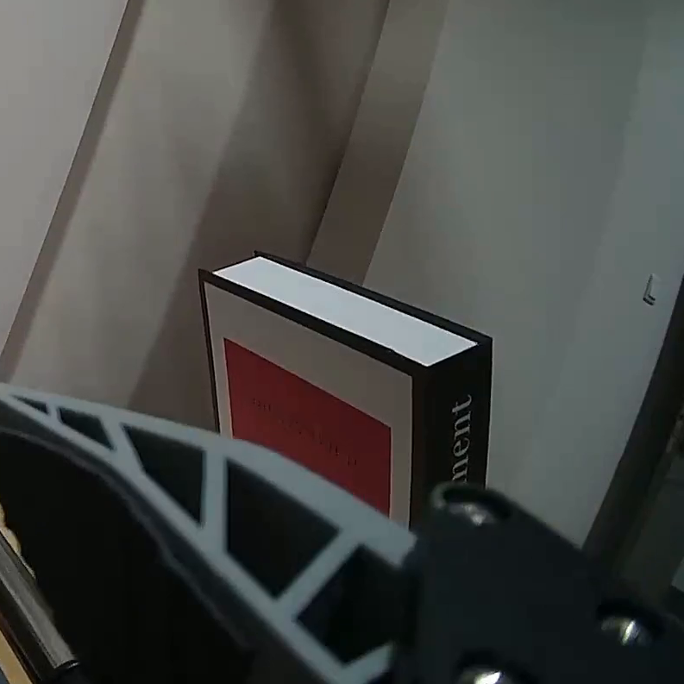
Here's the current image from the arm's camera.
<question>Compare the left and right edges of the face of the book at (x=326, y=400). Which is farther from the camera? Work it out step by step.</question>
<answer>Normal (right, down, forward): [-0.76, 0.31, -0.57]
Result: Left</answer>
